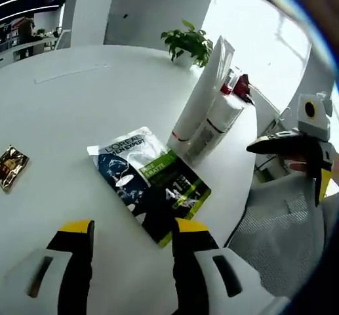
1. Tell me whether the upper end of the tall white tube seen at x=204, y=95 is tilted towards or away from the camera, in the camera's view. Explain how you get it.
Ends: upper x=229, y=40; lower x=172, y=150
Axis, lower to upper (right, down, forward): x=0.39, y=-0.59, z=-0.71
Result: Towards.
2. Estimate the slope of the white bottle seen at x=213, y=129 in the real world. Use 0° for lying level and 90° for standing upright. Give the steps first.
Ends: upper x=235, y=95; lower x=188, y=161
Axis, lower to upper (right, down, forward): x=0.43, y=-0.62, z=-0.65
Up: x=0.39, y=-0.59, z=-0.70
Result: 86°.
